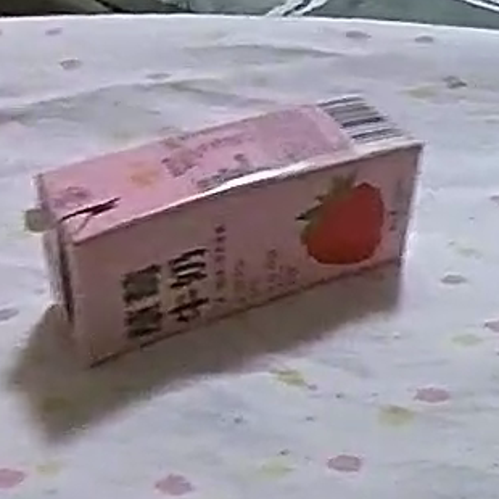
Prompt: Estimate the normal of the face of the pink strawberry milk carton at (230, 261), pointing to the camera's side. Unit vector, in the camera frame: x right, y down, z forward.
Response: (0.45, 0.50, -0.74)

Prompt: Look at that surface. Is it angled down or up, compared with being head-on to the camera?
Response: Down

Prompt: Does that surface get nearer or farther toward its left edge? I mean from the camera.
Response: Nearer

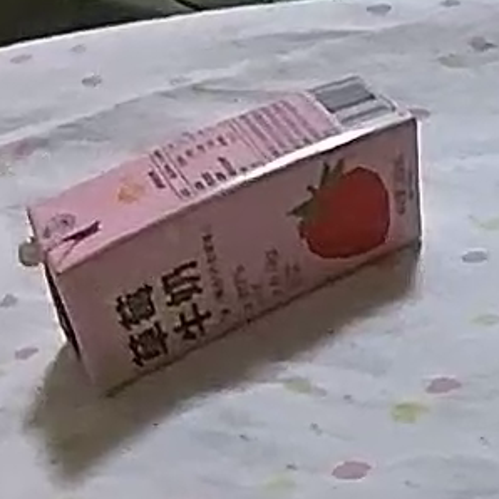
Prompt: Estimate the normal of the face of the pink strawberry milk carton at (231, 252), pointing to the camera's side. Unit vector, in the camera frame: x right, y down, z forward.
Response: (0.38, 0.45, -0.81)

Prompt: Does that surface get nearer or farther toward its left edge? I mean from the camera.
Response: Nearer

